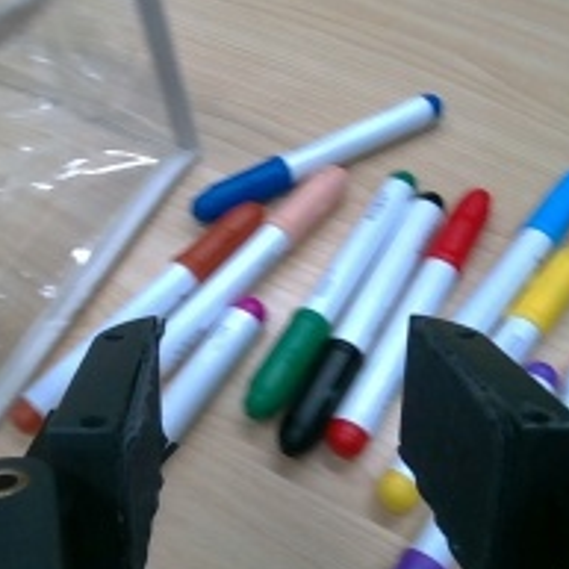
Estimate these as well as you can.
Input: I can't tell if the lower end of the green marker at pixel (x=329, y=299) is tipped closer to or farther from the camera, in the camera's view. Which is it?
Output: Closer to the camera
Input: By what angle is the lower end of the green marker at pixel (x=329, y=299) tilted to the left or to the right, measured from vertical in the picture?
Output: 32 degrees to the left
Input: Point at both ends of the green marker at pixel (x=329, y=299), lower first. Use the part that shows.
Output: (x=253, y=418) and (x=409, y=174)
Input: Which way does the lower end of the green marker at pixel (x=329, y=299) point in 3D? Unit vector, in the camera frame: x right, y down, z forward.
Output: (-0.49, 0.71, -0.50)
